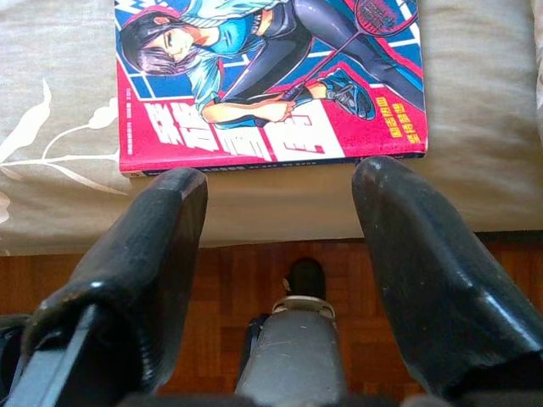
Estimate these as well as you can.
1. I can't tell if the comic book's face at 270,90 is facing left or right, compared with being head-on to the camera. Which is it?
left
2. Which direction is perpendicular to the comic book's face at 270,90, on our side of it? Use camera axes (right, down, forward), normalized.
x=-0.13, y=-0.01, z=-0.99
